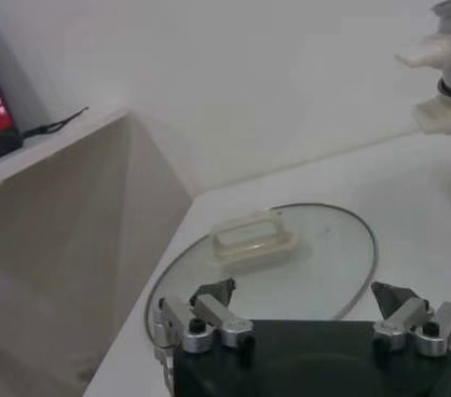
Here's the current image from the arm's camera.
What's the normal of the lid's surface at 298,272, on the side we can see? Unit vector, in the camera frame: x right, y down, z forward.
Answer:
[-0.36, -0.85, -0.39]
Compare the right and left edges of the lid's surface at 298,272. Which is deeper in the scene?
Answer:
The left edge.
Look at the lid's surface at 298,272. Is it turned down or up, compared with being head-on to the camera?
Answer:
Up.
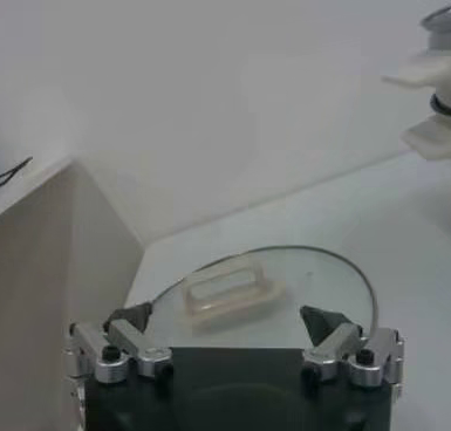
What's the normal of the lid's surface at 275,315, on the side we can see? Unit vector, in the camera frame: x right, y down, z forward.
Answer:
[-0.34, -0.86, -0.38]
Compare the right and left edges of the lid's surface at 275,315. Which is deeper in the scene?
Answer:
The left edge.
